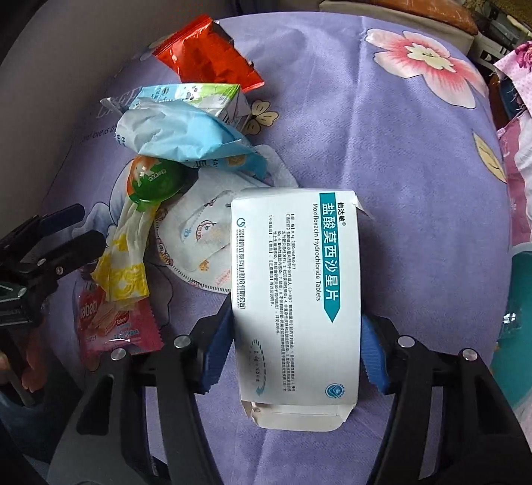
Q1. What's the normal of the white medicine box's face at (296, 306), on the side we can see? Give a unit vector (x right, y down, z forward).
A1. x=-0.25, y=-0.12, z=-0.96

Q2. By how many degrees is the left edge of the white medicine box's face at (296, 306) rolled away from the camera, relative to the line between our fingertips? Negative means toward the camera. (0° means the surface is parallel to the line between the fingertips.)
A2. 7

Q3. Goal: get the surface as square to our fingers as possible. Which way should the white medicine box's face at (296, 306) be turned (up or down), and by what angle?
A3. Turn it down by 22°.

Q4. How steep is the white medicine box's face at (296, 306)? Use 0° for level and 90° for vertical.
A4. 5°.

